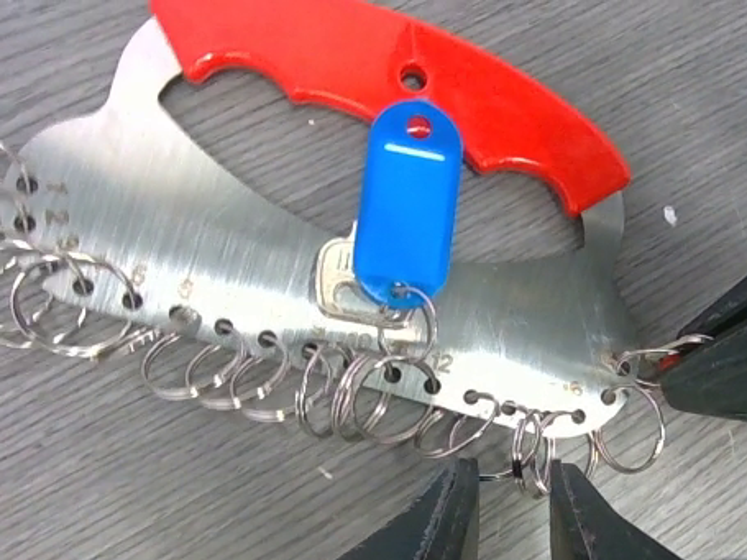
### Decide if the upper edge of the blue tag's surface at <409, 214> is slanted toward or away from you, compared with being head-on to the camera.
Away from me

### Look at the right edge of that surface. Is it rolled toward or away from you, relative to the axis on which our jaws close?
Away from me

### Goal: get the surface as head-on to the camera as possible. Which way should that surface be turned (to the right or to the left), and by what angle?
Turn it 4° to the left

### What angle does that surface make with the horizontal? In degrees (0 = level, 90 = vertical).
0°

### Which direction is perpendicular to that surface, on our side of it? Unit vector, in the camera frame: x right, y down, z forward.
(0.00, -0.17, -0.98)

